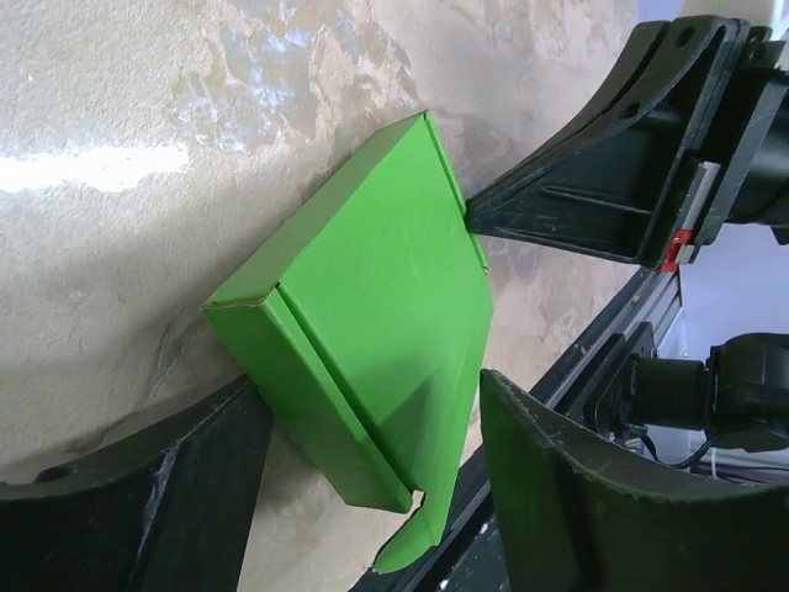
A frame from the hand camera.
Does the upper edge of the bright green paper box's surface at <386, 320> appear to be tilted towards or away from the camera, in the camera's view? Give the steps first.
Normal (right, down, forward): [0.84, -0.17, -0.52]
Result: away
